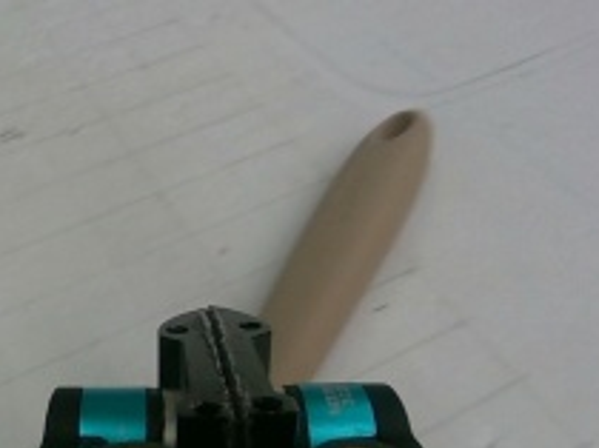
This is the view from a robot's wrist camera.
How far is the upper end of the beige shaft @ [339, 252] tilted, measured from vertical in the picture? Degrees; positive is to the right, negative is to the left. 29
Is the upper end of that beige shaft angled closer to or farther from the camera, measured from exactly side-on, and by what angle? Farther by 41°.
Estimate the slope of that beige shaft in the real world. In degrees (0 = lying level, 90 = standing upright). 3°.
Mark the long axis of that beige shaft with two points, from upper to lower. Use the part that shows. [419, 111] and [268, 378]
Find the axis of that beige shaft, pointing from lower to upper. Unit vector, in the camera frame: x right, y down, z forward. x=0.40, y=-0.66, z=0.63
